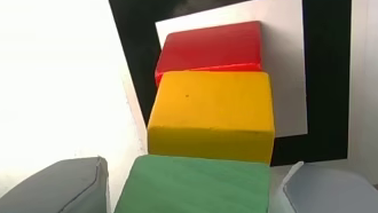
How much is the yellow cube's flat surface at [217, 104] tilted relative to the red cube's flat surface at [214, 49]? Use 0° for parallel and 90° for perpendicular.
5°

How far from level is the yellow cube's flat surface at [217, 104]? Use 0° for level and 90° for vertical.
86°

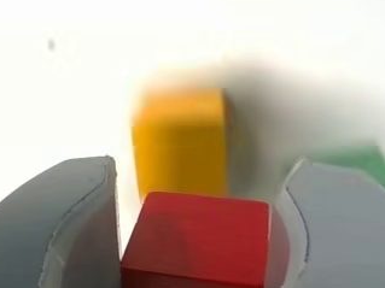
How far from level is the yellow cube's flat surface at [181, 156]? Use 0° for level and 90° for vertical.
1°

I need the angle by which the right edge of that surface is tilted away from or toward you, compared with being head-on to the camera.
6° toward me

